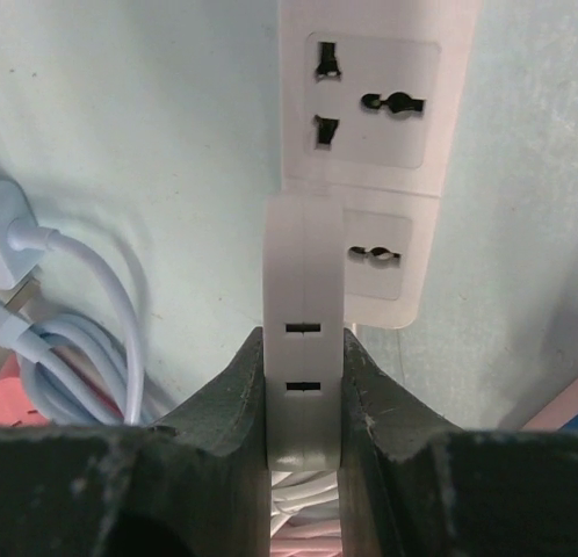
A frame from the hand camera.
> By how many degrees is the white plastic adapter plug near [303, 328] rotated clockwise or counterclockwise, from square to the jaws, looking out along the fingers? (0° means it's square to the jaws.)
0 deg
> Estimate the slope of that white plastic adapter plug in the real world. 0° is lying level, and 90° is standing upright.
18 deg
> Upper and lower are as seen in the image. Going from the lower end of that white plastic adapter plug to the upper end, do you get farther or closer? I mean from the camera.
closer
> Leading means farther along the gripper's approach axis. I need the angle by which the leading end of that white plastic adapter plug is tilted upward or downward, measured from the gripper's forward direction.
59 deg up
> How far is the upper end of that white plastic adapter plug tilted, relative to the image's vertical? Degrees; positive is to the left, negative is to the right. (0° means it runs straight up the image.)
1
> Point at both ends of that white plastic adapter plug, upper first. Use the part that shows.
[301, 194] and [304, 470]
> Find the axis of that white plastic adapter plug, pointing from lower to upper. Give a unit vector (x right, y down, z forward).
x=-0.02, y=-0.94, z=-0.34
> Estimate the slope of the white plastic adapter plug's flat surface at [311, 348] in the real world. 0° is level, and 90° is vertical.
27 deg
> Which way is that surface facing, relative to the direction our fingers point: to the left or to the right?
right
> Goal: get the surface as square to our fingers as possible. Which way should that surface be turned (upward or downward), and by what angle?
turn it 31 deg down
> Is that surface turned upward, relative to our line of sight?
no
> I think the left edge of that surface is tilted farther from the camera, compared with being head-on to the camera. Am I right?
no
